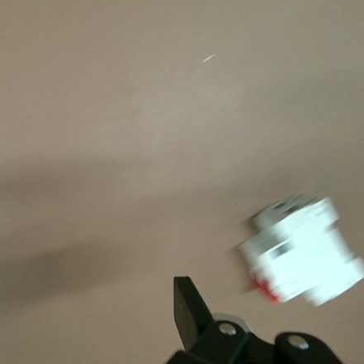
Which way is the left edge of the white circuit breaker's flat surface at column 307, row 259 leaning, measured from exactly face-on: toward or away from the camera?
toward the camera
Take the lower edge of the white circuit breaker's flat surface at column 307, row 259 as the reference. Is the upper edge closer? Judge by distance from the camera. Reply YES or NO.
YES
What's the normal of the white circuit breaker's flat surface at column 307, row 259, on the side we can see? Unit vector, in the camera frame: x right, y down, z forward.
[0.27, 0.07, -0.96]
